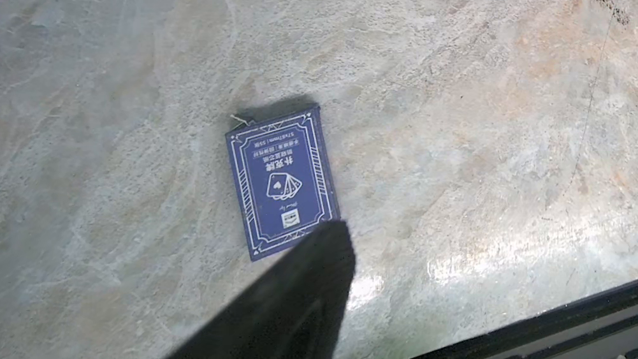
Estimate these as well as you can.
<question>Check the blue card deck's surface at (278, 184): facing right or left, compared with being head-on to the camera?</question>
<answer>left</answer>
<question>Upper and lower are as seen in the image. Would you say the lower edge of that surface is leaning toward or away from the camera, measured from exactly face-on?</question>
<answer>away</answer>
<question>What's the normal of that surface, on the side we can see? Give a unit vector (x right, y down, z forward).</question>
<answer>[-0.07, 0.21, -0.97]</answer>
